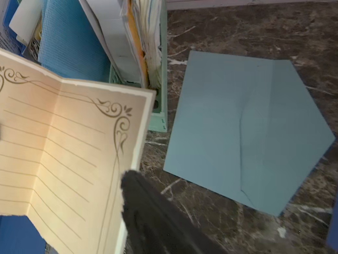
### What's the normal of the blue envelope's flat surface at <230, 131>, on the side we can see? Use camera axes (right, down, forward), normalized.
[-0.02, -0.26, -0.97]

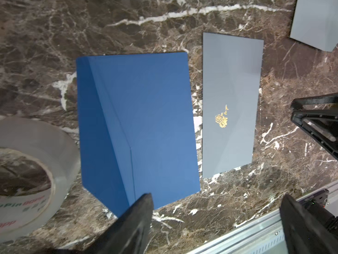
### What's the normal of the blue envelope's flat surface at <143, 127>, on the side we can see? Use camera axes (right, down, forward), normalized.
[0.18, 0.34, -0.92]

